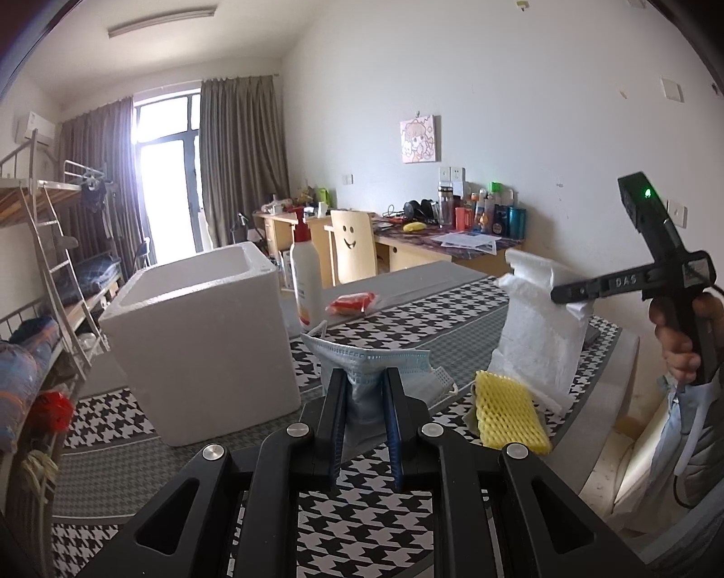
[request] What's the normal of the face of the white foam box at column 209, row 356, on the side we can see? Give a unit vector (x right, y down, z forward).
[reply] x=0.50, y=0.31, z=-0.81
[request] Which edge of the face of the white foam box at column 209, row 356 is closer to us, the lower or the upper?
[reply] upper
